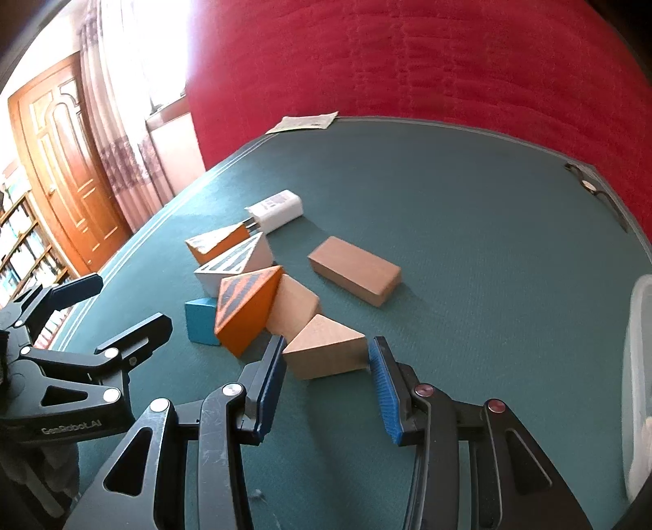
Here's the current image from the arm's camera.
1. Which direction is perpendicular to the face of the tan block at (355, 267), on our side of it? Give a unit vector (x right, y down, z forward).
[-0.18, -0.68, -0.71]
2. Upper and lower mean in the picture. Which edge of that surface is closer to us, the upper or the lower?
The lower edge.
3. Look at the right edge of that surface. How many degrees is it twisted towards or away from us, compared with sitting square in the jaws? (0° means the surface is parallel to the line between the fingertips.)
10 deg towards us.
